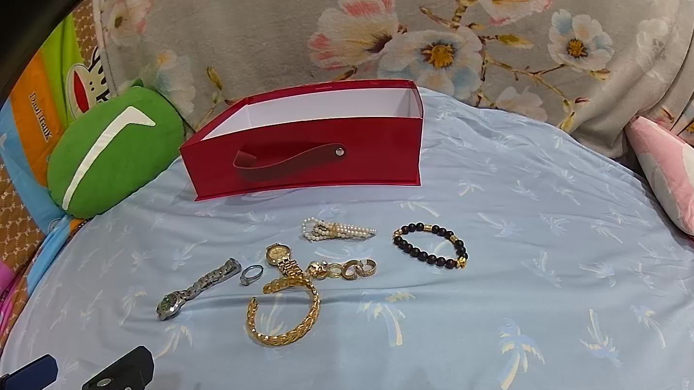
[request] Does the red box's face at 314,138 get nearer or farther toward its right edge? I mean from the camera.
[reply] Nearer.
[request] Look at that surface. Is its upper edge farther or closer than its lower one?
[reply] Closer.
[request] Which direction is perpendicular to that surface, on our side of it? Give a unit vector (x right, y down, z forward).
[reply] x=-0.12, y=0.55, z=-0.83
